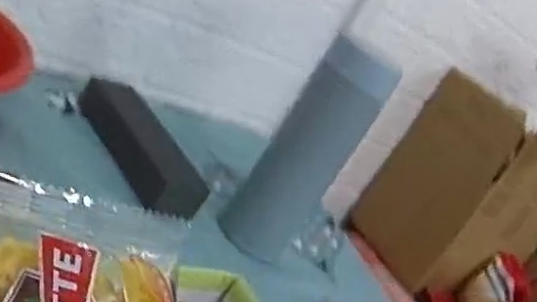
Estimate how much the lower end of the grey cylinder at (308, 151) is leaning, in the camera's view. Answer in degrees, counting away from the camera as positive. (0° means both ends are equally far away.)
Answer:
17
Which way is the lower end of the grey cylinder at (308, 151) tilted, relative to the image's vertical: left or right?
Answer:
Left.
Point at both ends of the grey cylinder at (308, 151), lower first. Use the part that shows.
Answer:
(242, 251) and (370, 49)
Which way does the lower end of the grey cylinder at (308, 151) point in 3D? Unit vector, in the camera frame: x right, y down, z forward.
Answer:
x=-0.51, y=0.80, z=0.31
